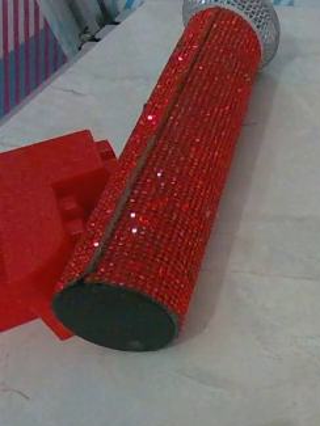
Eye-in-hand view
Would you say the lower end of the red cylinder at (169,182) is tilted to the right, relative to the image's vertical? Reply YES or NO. NO
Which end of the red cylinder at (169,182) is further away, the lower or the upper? upper
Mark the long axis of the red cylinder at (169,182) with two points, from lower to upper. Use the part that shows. (104,346) and (236,13)
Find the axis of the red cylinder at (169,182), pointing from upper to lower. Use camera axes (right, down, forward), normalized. [-0.27, 0.68, -0.68]
